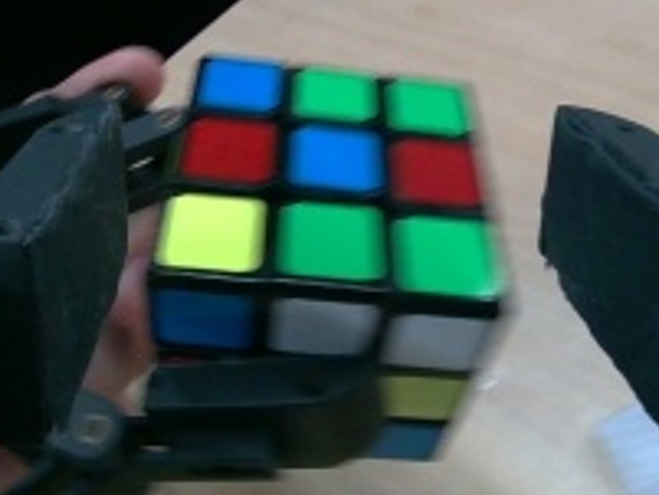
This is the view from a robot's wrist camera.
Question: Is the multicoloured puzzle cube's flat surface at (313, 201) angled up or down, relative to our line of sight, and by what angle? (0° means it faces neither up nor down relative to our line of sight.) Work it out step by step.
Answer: Normal (right, down, forward): x=0.12, y=-0.58, z=-0.81
Result: 39 deg up

